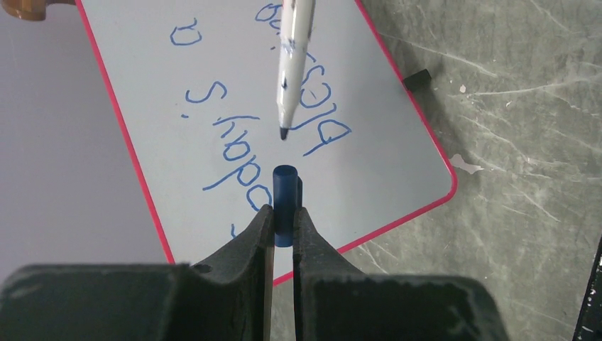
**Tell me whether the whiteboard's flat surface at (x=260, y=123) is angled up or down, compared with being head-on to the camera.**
up

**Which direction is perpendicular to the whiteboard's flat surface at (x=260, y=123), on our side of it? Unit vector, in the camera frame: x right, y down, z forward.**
(0.10, -0.23, -0.97)

